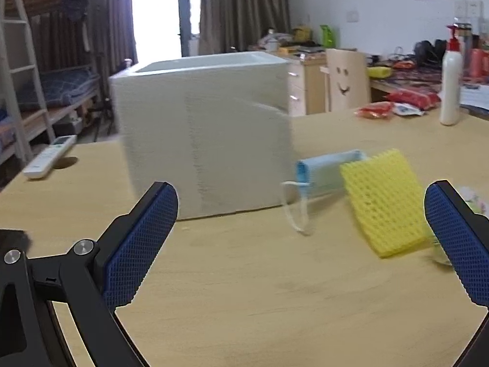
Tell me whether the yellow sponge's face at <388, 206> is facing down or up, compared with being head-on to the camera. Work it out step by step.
Normal (right, down, forward): x=-0.33, y=-0.57, z=-0.75
Result: up
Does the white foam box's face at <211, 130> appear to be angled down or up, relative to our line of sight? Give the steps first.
Normal (right, down, forward): x=0.15, y=0.47, z=-0.87
Result: down
